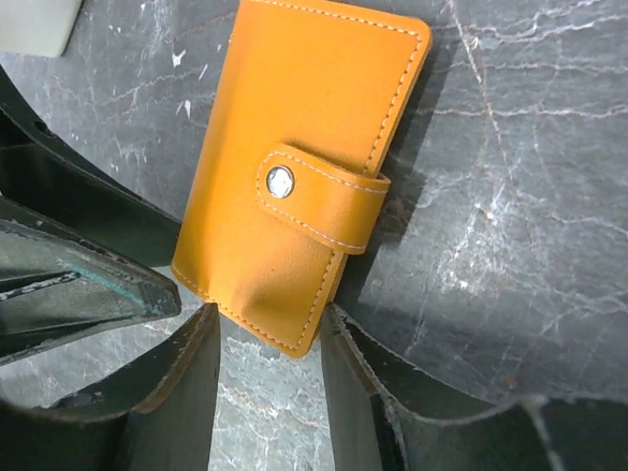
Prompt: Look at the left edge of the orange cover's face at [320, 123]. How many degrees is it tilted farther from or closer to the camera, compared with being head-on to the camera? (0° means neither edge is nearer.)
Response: farther by 29 degrees

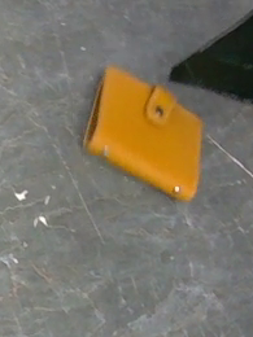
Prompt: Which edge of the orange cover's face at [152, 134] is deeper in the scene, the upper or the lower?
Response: upper

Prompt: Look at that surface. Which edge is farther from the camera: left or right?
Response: right

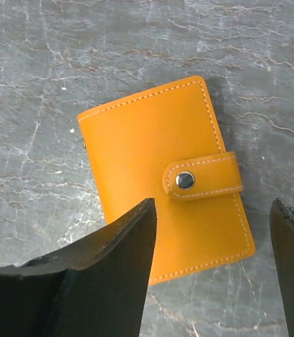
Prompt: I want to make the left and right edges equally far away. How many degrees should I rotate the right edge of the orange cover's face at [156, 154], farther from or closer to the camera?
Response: turn it farther from the camera by 16 degrees

